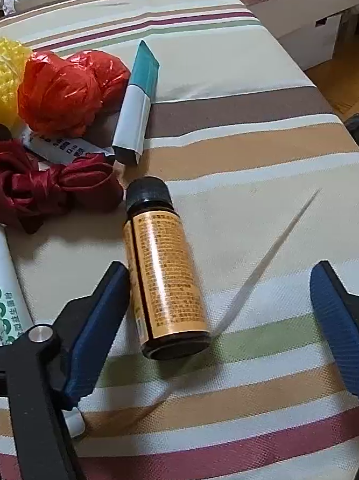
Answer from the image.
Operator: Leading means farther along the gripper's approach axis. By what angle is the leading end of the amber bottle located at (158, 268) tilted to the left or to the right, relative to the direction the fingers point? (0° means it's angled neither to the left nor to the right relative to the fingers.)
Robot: 16 deg to the left
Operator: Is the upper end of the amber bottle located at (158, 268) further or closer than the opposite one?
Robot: Further
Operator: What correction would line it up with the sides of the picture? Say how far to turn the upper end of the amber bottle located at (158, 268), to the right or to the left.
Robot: Turn it 9 deg to the right
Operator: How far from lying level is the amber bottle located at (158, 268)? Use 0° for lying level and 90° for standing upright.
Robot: 6 deg
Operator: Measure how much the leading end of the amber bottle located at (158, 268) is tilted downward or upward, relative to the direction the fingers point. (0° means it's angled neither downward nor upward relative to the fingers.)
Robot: 31 deg upward
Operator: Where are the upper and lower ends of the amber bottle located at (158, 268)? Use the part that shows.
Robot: (146, 176) and (175, 359)
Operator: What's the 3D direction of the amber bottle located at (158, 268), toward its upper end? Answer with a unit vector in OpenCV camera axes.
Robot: (-0.16, -0.81, 0.57)
